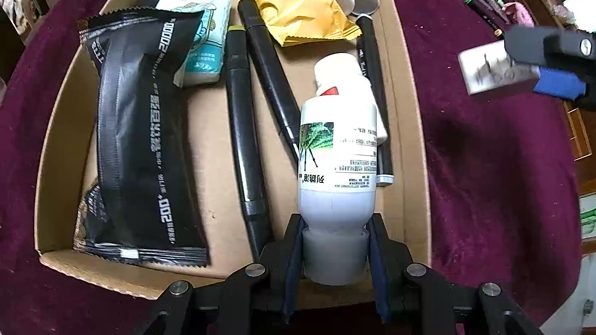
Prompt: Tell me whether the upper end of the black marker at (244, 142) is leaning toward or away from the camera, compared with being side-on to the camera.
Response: Away.

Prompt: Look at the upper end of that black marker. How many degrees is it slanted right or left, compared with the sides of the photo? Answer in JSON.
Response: {"direction": "left", "degrees": 8}

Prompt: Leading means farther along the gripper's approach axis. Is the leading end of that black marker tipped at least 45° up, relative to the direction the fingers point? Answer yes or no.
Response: Yes.

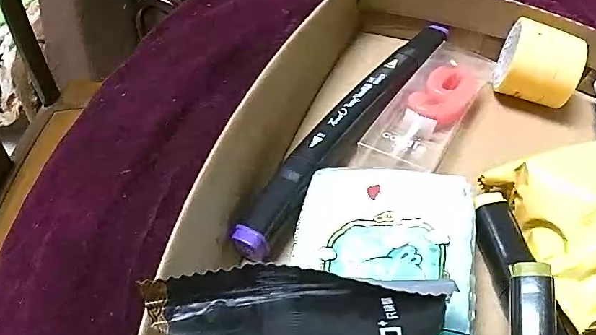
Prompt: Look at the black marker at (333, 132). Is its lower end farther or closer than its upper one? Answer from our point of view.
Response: Closer.

